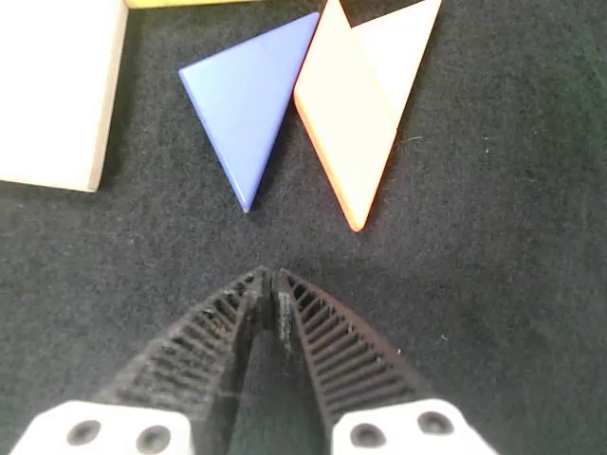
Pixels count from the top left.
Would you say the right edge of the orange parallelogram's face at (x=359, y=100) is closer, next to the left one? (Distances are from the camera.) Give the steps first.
Normal (right, down, forward): x=0.18, y=-0.04, z=-0.98
Result: No
